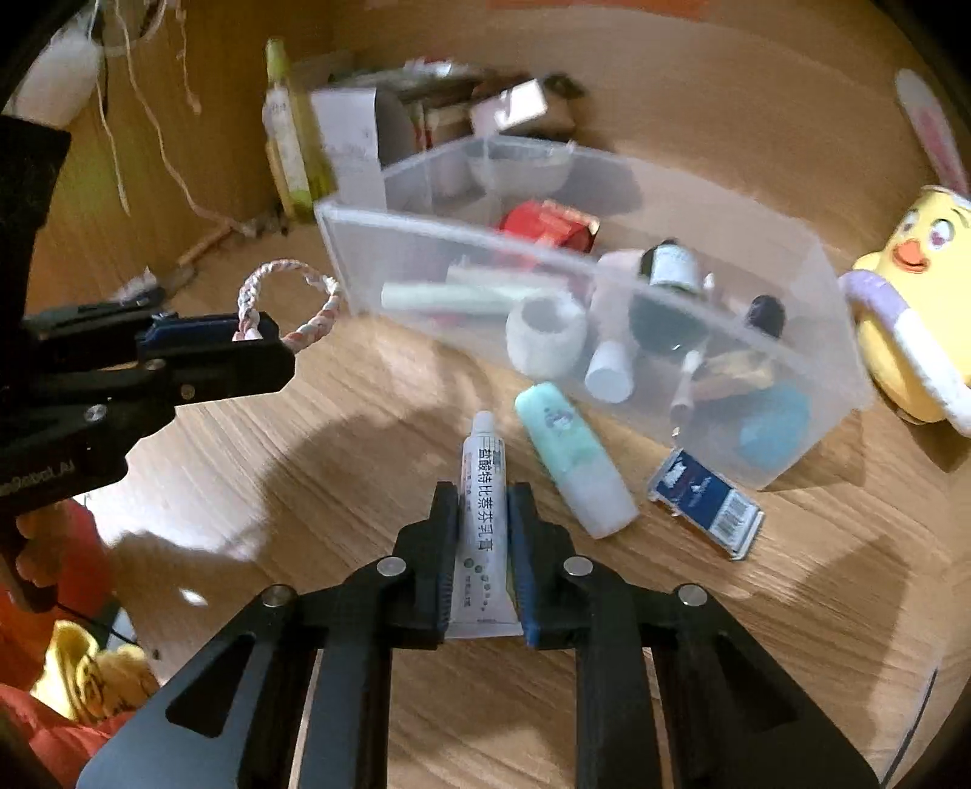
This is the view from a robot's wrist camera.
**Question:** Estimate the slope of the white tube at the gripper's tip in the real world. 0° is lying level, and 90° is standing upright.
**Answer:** 9°

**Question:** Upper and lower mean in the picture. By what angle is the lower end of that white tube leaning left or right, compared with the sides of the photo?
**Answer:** 0°

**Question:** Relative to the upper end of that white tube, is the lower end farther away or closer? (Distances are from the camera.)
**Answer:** Closer

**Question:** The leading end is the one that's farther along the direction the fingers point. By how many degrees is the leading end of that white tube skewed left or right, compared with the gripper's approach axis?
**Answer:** 0°

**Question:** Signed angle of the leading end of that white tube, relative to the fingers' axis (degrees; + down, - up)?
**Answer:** -28

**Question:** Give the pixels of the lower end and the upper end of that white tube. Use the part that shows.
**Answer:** x=481, y=640 and x=482, y=411

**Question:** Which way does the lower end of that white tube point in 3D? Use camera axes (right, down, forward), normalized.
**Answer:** [0.01, 0.67, -0.74]

